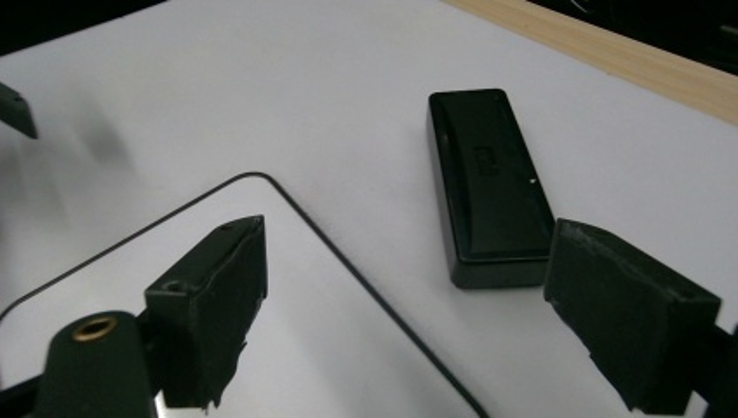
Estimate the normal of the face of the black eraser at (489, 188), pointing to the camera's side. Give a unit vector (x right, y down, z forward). x=-0.06, y=-0.59, z=-0.81
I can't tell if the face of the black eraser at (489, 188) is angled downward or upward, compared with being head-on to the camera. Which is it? up
